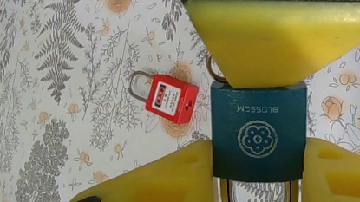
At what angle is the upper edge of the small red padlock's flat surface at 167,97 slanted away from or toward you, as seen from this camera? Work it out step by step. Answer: Normal (right, down, forward): [-0.60, -0.02, -0.80]
Result: 2° away.
